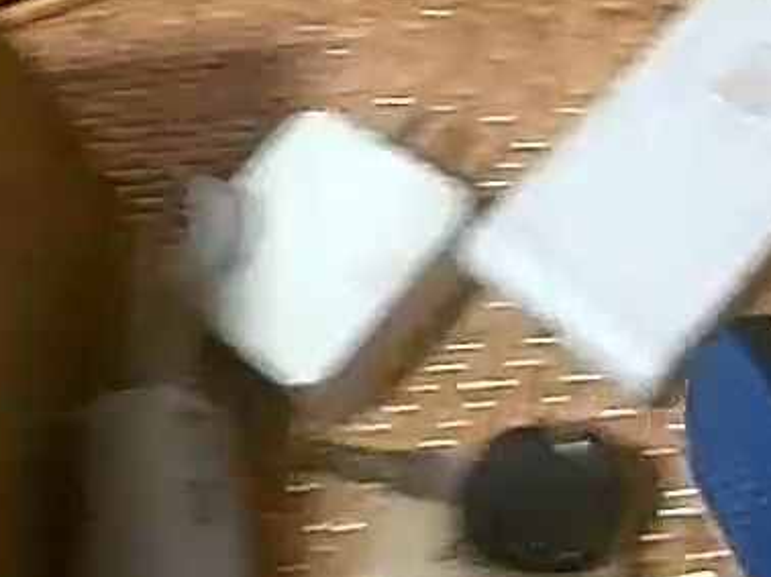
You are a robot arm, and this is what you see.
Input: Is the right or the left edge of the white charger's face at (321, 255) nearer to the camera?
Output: Right
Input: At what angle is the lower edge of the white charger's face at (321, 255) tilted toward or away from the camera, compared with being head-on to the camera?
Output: 29° toward
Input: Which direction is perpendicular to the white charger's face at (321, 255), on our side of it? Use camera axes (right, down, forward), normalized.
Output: (-0.27, -0.43, -0.86)
